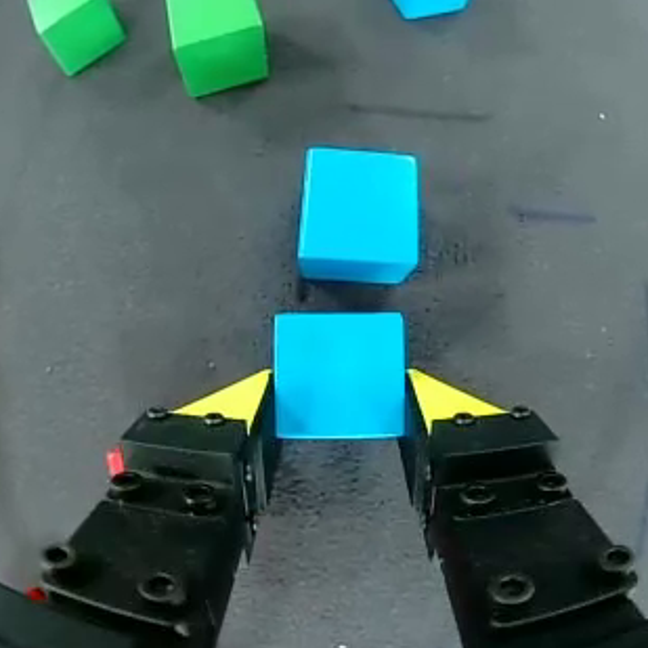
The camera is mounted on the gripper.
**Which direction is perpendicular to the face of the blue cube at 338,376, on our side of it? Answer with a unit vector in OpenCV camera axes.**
x=-0.04, y=-0.19, z=-0.98

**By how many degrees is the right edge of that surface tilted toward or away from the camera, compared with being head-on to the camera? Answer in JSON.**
{"direction": "none", "degrees": 0}

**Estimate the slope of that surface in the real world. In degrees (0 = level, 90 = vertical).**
7°

